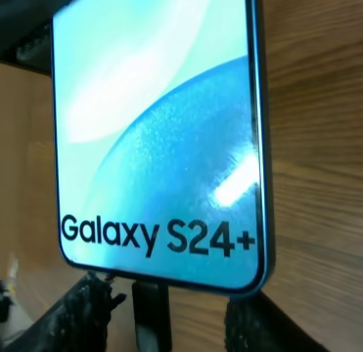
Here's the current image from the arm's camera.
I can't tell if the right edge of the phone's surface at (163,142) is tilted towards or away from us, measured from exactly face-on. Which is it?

towards

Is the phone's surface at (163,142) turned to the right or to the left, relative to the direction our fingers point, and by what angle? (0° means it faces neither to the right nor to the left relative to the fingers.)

left by 35 degrees

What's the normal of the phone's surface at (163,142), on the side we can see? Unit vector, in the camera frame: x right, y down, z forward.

x=-0.51, y=-0.01, z=-0.86

